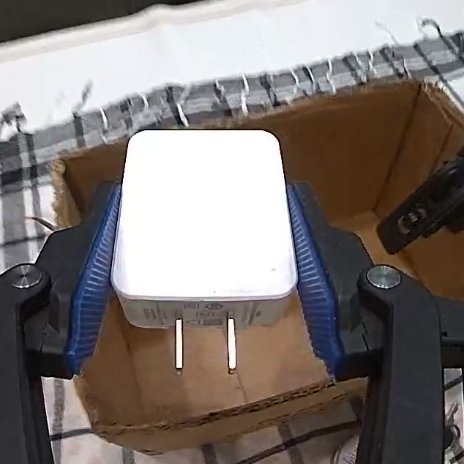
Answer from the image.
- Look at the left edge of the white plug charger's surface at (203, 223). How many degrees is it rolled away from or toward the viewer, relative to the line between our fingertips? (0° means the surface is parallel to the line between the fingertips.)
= away by 1 degree
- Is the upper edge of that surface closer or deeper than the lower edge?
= deeper
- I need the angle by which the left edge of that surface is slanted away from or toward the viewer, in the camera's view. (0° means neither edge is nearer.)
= 0 degrees
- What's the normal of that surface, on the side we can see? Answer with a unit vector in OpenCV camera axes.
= x=0.04, y=-0.51, z=-0.86
